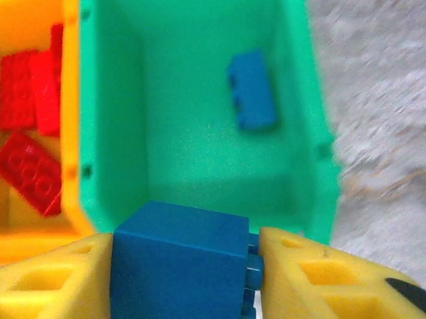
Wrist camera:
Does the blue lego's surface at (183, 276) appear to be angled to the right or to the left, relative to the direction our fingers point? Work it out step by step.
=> Normal (right, down, forward): (-0.10, 0.24, -0.97)
Fingers: (-0.09, -0.51, 0.86)
Result: Left.
